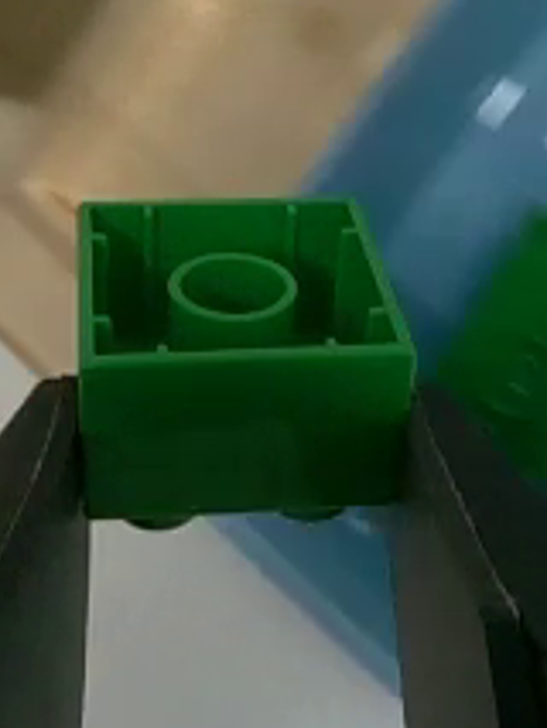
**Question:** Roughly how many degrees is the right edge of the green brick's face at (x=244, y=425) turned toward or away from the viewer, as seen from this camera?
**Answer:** 6 degrees away

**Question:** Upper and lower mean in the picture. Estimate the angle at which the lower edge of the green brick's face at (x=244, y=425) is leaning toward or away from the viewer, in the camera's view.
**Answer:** 32 degrees away

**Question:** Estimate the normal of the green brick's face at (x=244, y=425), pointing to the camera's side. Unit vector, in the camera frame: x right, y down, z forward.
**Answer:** (0.10, 0.48, -0.87)

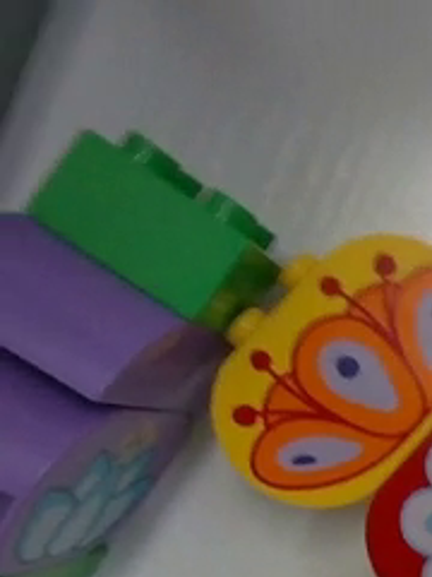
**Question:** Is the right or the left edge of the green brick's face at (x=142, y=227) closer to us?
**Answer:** Right

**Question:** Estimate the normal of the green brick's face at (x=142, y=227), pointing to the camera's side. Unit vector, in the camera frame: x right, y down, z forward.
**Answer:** (-0.20, -0.16, -0.97)

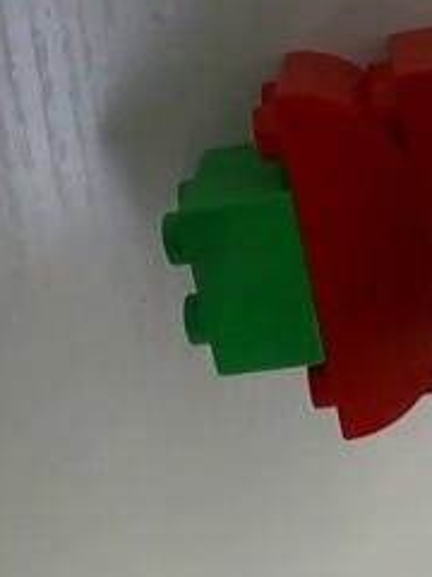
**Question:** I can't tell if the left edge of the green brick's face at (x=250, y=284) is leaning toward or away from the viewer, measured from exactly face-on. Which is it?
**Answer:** Away

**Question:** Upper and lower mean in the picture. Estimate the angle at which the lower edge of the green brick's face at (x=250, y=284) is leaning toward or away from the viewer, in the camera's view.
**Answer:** 26 degrees away

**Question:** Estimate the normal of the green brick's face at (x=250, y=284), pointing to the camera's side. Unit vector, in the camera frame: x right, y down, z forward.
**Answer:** (-0.16, 0.44, -0.88)

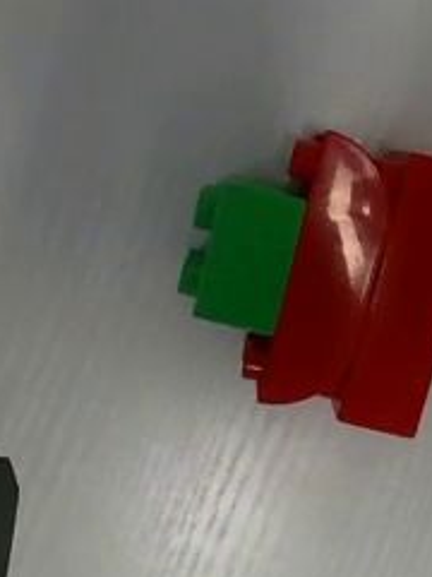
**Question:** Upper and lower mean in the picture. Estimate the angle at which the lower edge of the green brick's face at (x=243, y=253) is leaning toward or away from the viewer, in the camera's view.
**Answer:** 5 degrees away

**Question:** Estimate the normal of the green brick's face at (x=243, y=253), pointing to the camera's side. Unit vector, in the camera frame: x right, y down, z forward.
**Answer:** (-0.06, 0.12, -0.99)

